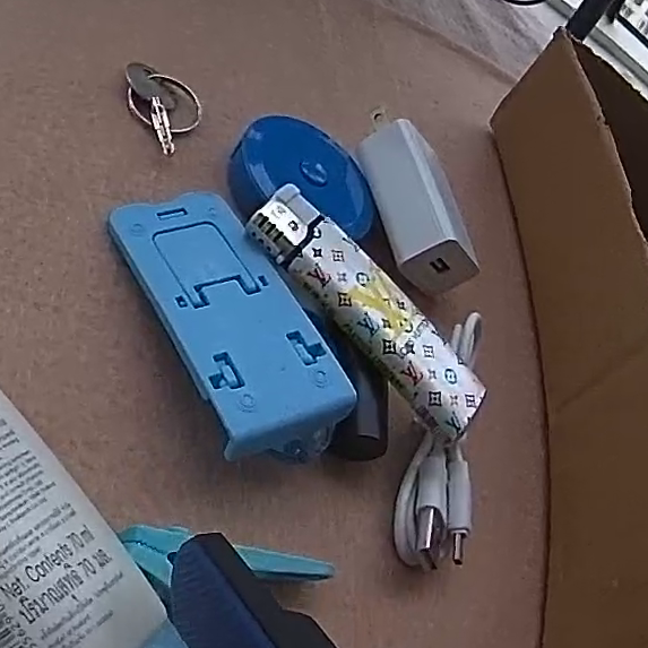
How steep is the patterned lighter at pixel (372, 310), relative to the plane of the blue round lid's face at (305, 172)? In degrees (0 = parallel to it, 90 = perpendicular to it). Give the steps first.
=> Ends: lower (471, 424); upper (262, 203)
Axis, upper to lower (right, down, forward): [0.72, 0.70, -0.03]
Other normal: [0.53, -0.46, -0.72]
Result: 5°
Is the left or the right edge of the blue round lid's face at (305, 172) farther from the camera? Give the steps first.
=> Normal (right, down, forward): [0.53, -0.46, -0.72]
Result: Right
